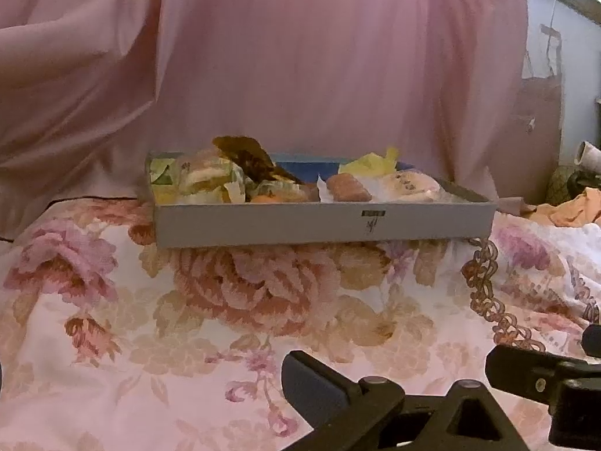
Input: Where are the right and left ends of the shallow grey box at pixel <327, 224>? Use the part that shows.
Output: <497, 220> and <152, 230>
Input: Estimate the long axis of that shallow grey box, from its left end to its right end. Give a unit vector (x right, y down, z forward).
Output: (0.93, -0.03, 0.36)
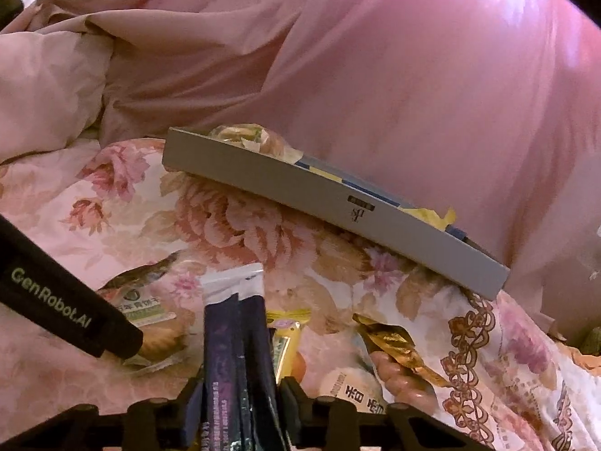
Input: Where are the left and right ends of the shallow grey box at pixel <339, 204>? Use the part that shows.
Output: <164, 145> and <502, 287>
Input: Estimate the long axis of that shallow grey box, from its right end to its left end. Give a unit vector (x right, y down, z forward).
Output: (-0.93, -0.36, 0.01)
